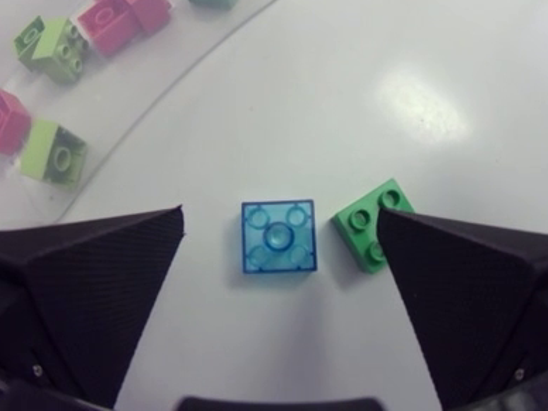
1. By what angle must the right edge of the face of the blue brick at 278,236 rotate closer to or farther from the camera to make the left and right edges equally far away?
turn it farther from the camera by 1 degree
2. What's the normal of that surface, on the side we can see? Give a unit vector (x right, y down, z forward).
x=-0.03, y=-0.11, z=-0.99
